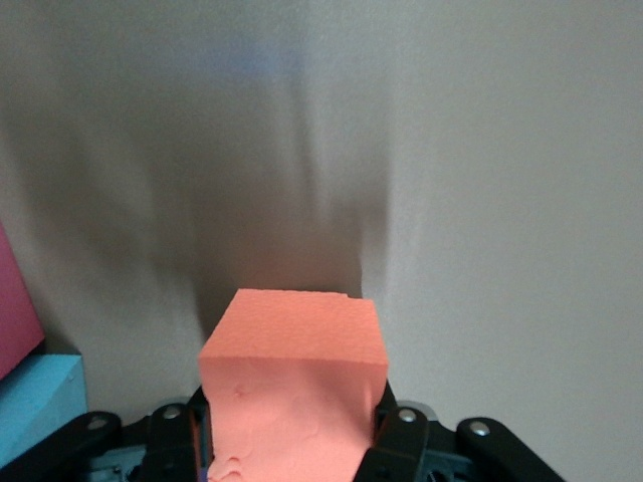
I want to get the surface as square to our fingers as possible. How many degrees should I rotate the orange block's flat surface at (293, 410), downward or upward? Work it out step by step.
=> Normal (right, down, forward): x=0.00, y=0.22, z=-0.98
Fingers: x=0.01, y=-0.08, z=1.00
Result: Turn it 8 degrees up.
